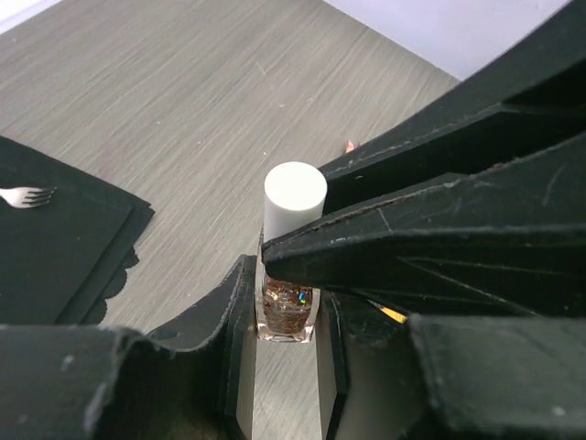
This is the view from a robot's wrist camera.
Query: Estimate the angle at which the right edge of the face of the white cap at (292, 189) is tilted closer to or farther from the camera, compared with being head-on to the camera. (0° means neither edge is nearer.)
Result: Farther by 6°
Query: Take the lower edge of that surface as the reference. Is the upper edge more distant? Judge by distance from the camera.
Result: Yep
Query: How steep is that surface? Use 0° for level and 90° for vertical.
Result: 8°
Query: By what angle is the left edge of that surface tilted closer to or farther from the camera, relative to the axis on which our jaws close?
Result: Closer by 5°
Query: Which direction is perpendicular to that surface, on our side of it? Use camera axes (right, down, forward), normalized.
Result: (0.09, -0.51, -0.85)
